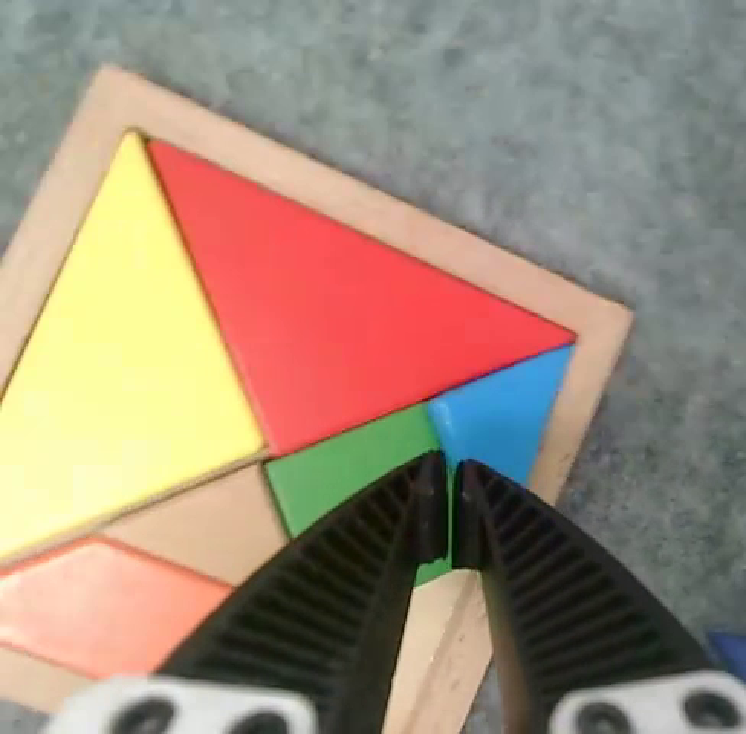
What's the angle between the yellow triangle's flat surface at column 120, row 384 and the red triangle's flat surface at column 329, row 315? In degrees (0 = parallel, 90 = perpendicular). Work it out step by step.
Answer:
Normal (right, down, forward): (-0.03, 0.00, -1.00)
Other normal: (-0.03, 0.00, -1.00)
Result: 0°
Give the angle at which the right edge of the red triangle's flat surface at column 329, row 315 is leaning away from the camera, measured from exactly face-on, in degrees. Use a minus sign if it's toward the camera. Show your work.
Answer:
Normal (right, down, forward): (-0.03, 0.00, -1.00)
Result: -5
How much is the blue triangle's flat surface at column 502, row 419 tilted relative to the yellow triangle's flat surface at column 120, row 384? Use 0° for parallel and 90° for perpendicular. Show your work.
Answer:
Normal (right, down, forward): (0.01, -0.05, -1.00)
Other normal: (-0.03, 0.00, -1.00)
Result: 4°
